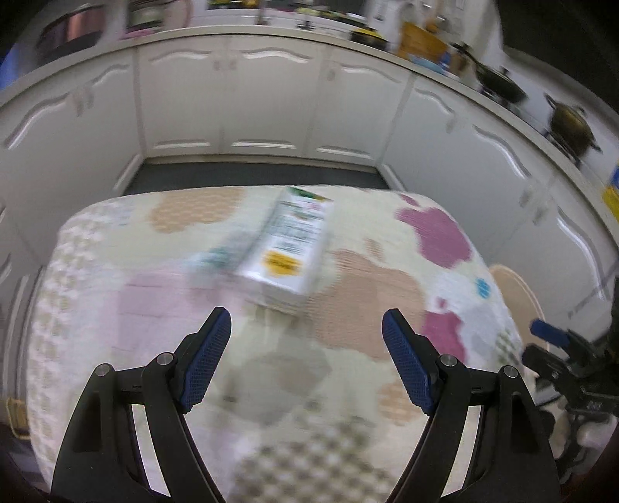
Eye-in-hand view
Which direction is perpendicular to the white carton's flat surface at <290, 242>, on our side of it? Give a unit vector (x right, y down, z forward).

[0.22, -0.62, -0.75]

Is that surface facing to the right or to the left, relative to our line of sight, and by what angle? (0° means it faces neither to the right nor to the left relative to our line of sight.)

12 degrees right

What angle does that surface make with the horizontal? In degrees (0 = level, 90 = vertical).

1 degree

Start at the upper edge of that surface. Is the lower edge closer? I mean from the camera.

Yes

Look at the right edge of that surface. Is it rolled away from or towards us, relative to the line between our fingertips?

Away

